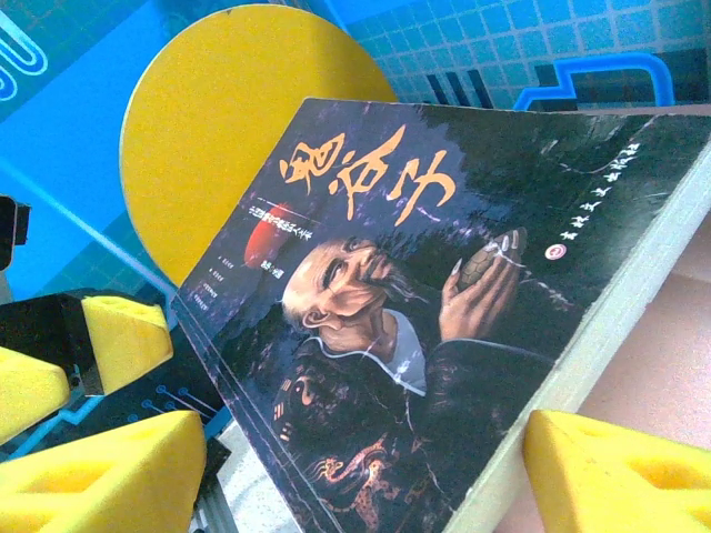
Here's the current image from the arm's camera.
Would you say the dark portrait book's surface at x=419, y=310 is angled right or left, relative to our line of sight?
left
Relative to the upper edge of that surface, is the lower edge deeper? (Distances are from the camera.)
no
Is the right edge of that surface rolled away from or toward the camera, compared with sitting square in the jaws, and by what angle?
toward the camera by 35 degrees
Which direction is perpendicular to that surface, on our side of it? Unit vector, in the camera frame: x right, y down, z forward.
x=-0.59, y=-0.55, z=-0.59
